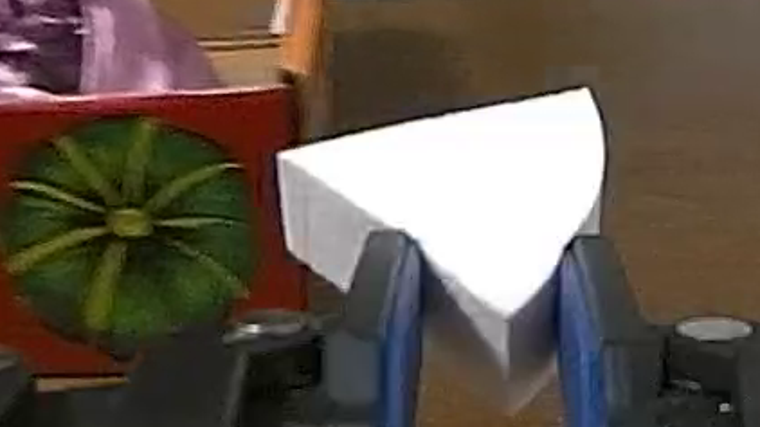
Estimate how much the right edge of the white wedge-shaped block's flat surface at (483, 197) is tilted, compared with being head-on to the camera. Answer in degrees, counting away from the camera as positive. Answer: -2
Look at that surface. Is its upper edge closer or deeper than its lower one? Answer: Deeper
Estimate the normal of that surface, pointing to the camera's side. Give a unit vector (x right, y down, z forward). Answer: x=-0.06, y=-0.76, z=-0.65
